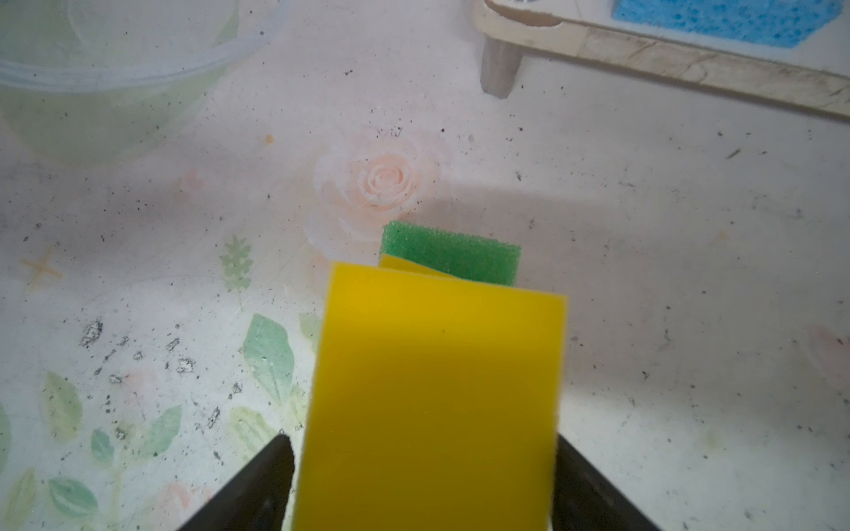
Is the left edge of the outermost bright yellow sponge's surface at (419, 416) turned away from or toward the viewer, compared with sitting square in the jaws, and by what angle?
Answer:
away from the viewer by 2°
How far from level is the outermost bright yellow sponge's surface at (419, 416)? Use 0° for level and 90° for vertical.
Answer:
2°
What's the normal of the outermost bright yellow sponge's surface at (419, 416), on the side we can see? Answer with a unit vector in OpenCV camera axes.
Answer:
x=0.00, y=-0.16, z=-0.99
